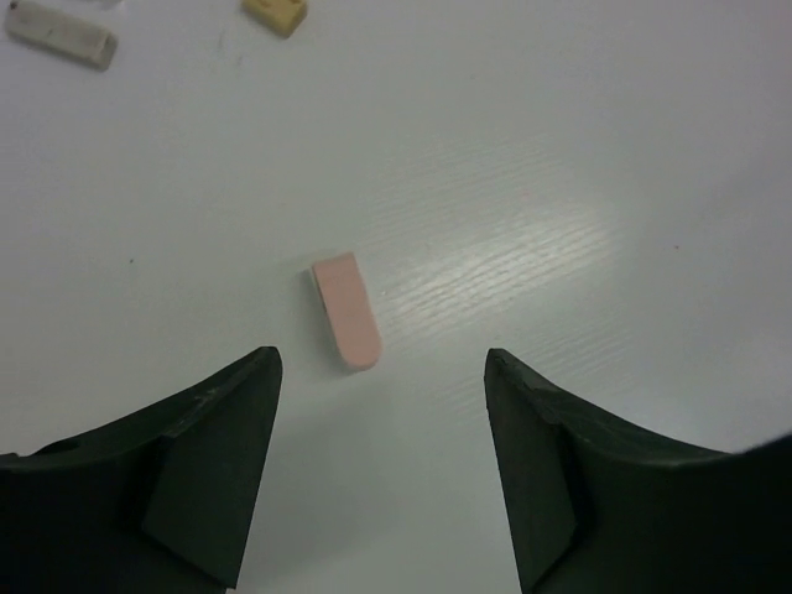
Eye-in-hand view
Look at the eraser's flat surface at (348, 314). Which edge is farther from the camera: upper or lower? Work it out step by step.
Normal (right, down, forward): [0.17, -0.32, -0.93]
Result: upper

